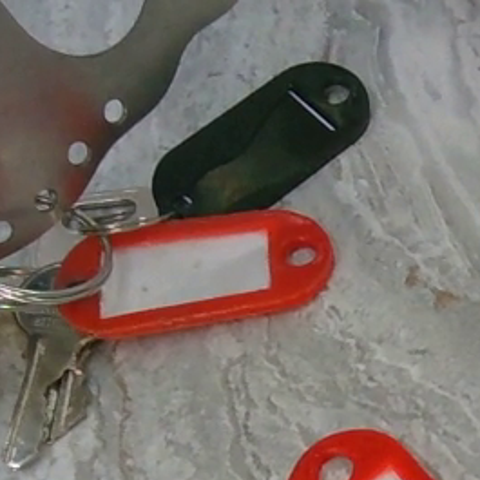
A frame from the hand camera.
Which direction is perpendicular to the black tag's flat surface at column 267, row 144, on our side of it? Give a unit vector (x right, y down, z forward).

[-0.31, -0.58, -0.76]

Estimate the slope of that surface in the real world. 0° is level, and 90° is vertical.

3 degrees

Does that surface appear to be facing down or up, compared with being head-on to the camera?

Up

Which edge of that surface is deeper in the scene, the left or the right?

Left

